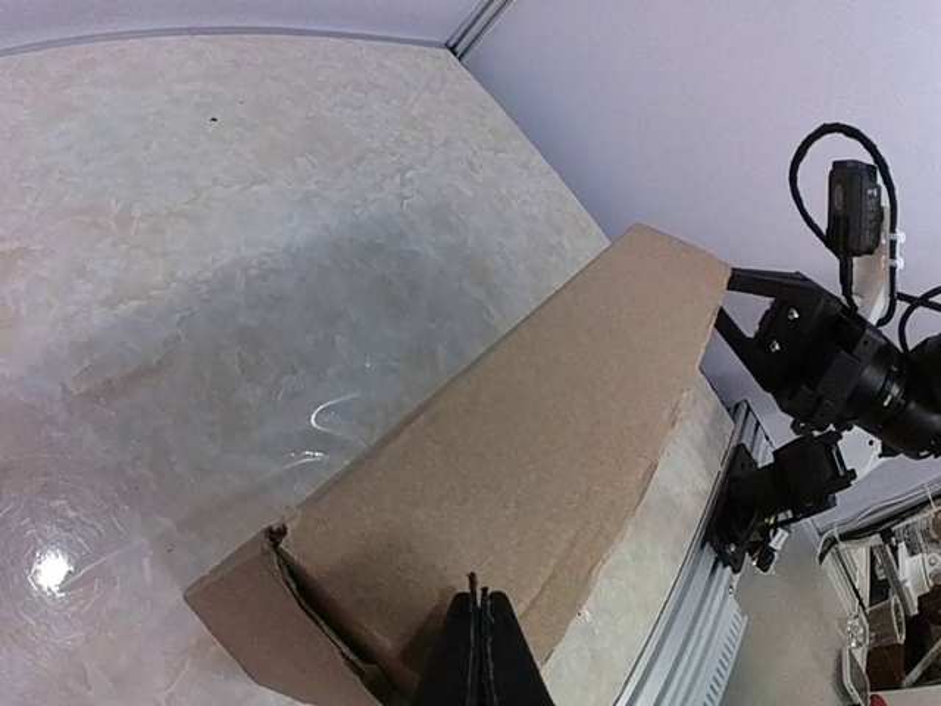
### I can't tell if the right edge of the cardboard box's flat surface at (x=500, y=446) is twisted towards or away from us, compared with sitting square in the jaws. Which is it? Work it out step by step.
Normal (right, down, forward): [0.28, -0.71, -0.65]
Line between the fingertips: [1.00, -0.02, -0.01]
Result: away

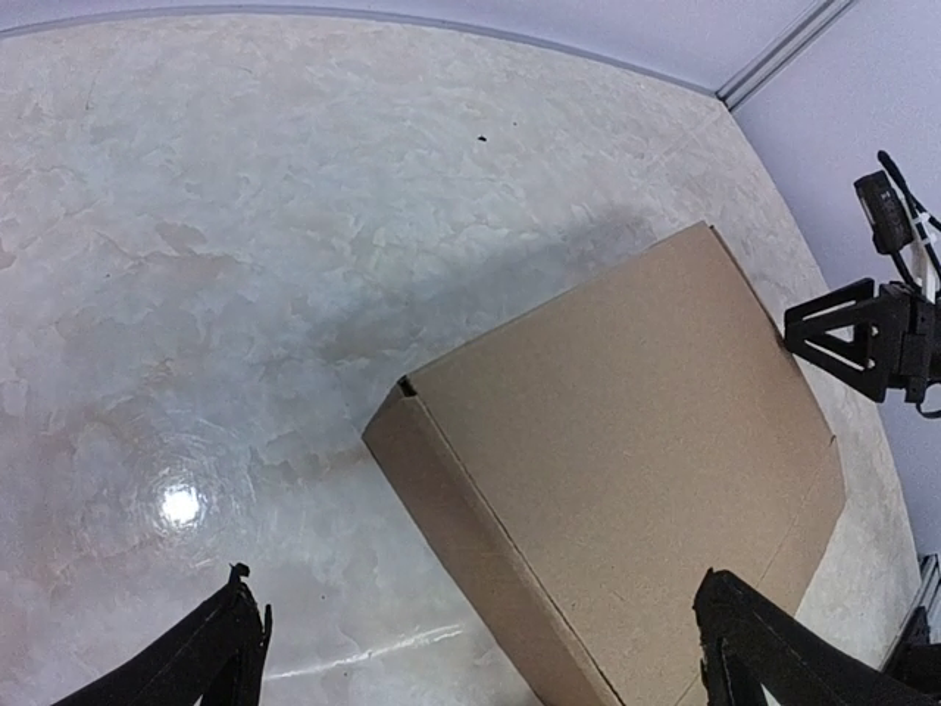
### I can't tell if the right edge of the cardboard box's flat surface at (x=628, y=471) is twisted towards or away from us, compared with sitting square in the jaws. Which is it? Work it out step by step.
Normal (right, down, forward): [0.42, -0.37, -0.83]
Line between the fingertips: [1.00, -0.02, -0.01]
Result: away

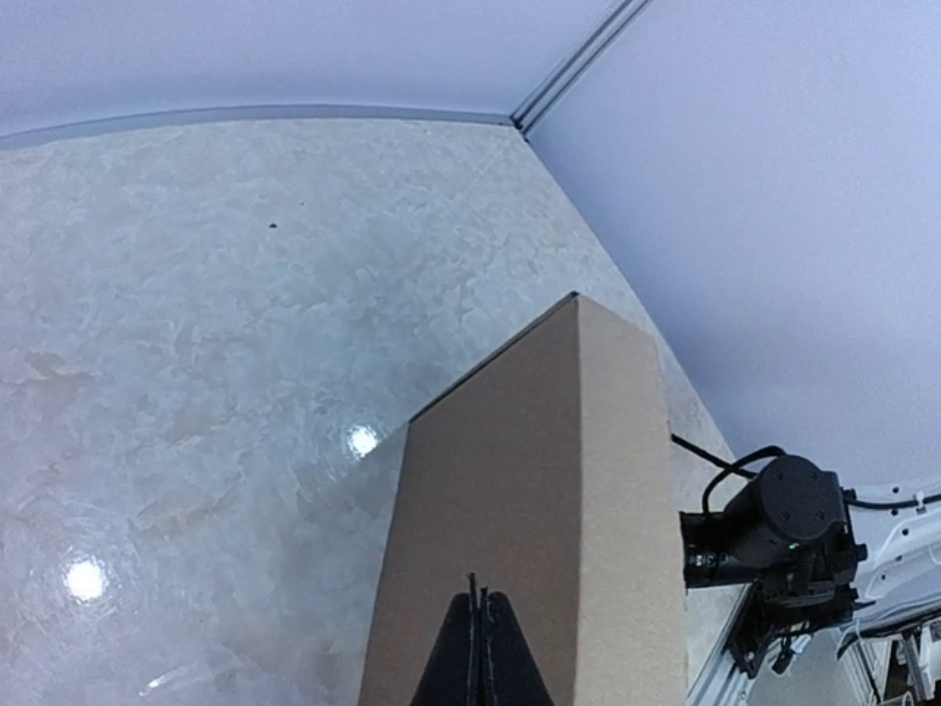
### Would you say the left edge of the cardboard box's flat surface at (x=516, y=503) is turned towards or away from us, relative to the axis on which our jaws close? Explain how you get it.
Normal (right, down, forward): [-0.83, -0.41, -0.39]
Line between the fingertips: [1.00, -0.02, -0.01]
Result: away

